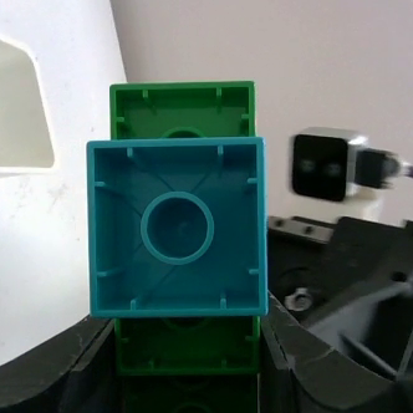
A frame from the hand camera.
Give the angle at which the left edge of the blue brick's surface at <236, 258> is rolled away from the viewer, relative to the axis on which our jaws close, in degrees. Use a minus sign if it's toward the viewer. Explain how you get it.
Normal (right, down, forward): x=-0.04, y=-0.03, z=-1.00
Line between the fingertips: x=1.00, y=-0.01, z=-0.03
Result: 1
